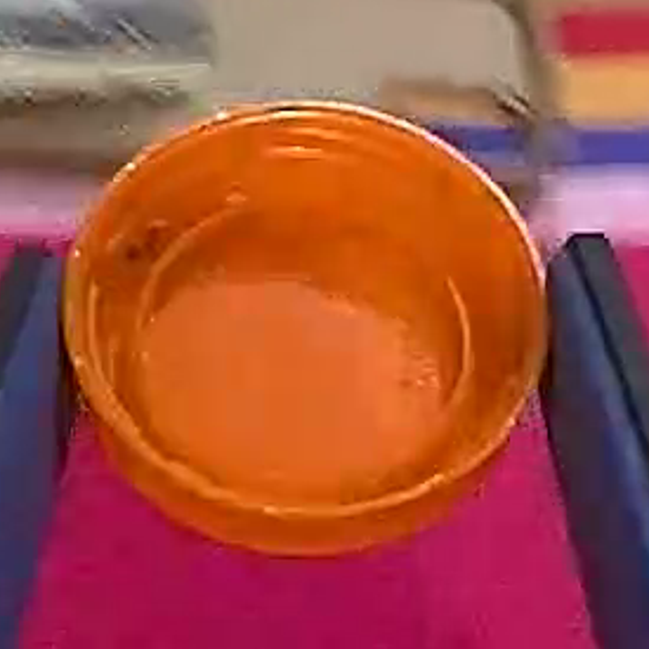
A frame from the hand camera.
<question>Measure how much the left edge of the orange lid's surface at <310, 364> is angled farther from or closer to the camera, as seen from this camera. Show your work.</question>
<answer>Normal (right, down, forward): (0.06, -0.32, -0.95)
Result: 3 degrees closer</answer>
